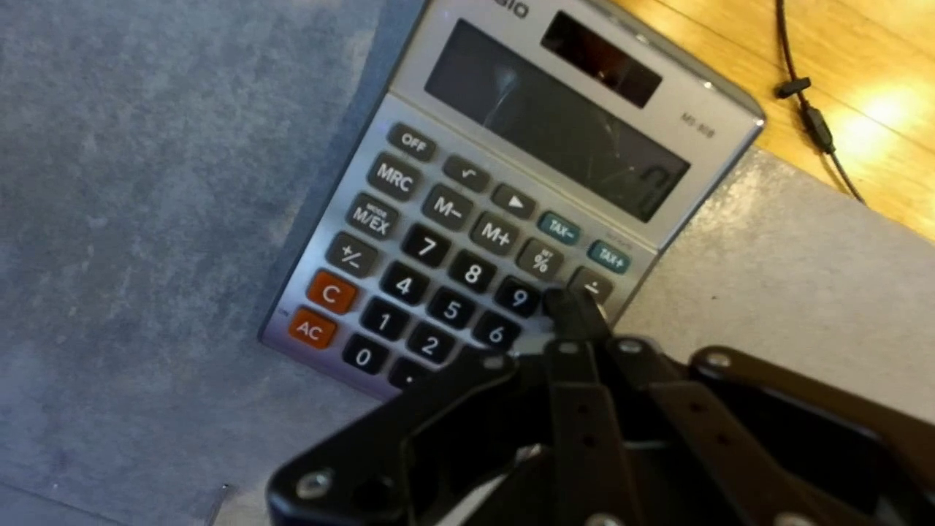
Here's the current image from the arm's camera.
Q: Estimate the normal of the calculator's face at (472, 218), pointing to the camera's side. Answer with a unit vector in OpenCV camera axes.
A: x=0.06, y=0.25, z=-0.97
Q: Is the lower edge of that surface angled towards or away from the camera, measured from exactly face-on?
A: Away from the camera.
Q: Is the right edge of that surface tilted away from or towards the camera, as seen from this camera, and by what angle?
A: 4° away from the camera.
